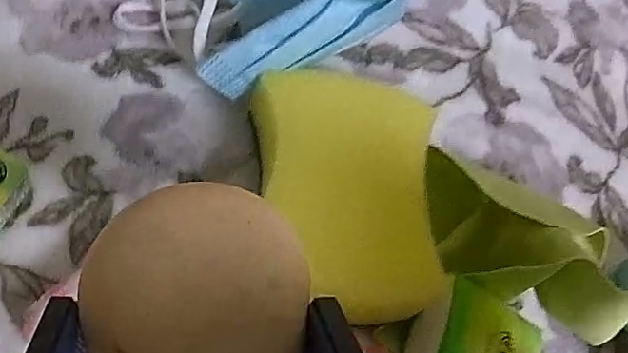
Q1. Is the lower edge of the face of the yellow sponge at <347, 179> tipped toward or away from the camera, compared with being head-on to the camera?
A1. toward

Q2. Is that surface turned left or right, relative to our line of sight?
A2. right

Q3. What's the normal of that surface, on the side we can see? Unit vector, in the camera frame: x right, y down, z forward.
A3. [0.25, -0.49, -0.83]

